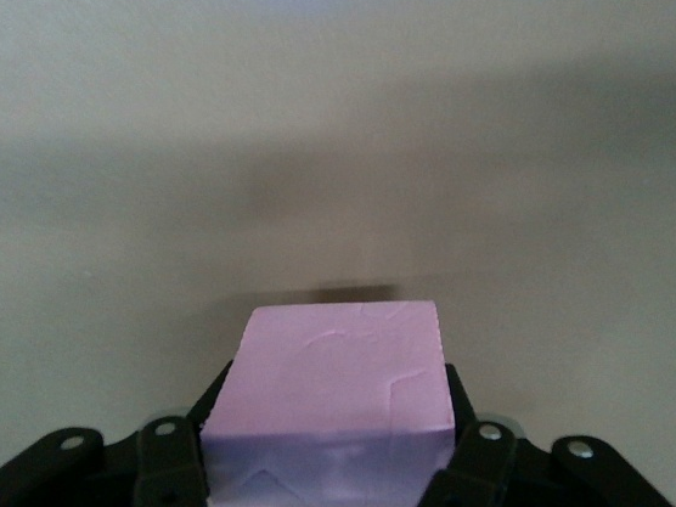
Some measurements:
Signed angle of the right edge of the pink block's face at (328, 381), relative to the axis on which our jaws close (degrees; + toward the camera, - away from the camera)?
1

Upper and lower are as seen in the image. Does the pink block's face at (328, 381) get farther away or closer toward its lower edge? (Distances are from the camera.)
Closer

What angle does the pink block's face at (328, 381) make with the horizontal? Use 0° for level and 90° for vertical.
89 degrees

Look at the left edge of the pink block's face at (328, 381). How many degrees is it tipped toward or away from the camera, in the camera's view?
Away from the camera by 8 degrees

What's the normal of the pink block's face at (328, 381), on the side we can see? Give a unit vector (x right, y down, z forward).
(-0.07, -0.90, -0.42)

